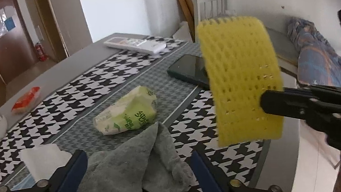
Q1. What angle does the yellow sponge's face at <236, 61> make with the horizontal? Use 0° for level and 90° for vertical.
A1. 46°

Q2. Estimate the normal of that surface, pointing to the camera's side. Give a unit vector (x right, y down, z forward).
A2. x=-0.23, y=-0.07, z=-0.97

